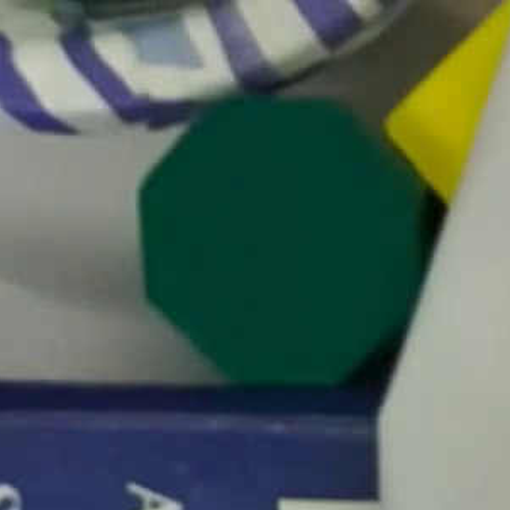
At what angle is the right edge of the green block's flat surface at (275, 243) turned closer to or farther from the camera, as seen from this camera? Closer by 13°
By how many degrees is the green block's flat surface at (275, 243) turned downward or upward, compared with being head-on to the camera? Up by 1°
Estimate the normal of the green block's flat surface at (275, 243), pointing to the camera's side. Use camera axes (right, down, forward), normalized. x=-0.25, y=-0.02, z=-0.97
